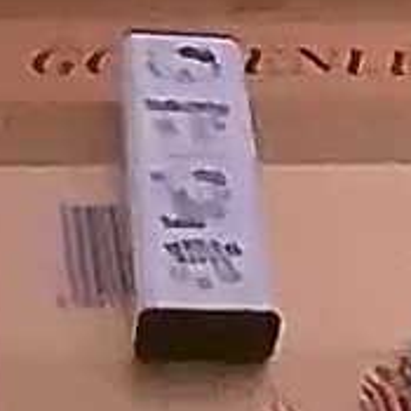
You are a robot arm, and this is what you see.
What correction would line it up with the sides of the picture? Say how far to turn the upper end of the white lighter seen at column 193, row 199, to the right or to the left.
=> turn it 5° right
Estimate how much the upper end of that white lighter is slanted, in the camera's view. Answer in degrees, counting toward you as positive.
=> -46
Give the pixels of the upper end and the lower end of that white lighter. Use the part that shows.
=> column 179, row 26 and column 208, row 371
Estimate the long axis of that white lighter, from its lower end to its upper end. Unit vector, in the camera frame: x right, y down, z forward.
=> x=-0.07, y=-0.71, z=0.70
